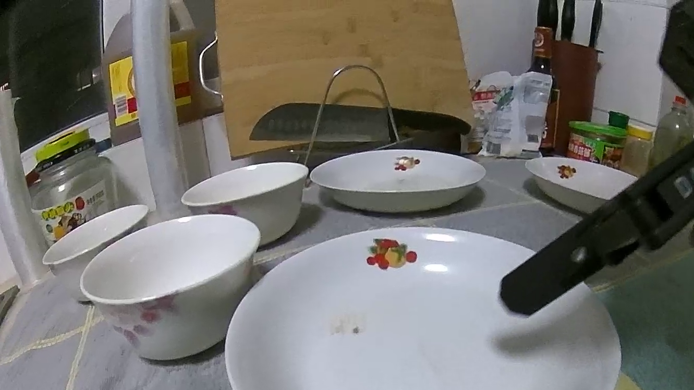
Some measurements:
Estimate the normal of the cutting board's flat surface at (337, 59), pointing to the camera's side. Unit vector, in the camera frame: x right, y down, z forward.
(0.35, -0.07, -0.94)
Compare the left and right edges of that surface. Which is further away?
Right.
